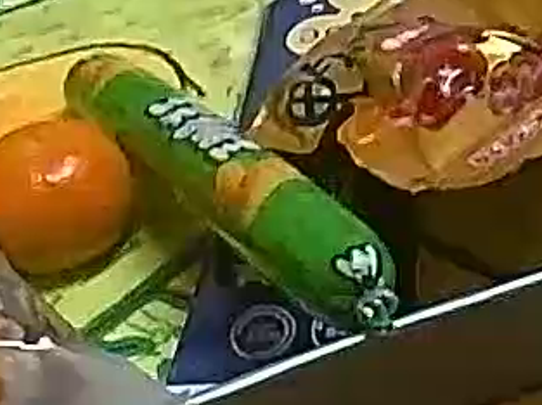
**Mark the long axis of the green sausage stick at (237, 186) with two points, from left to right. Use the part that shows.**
(82, 55) and (387, 325)

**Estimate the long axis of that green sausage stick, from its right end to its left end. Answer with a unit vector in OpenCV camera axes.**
(-0.39, -0.38, 0.84)

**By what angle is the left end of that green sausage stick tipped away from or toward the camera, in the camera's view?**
Away from the camera by 61°

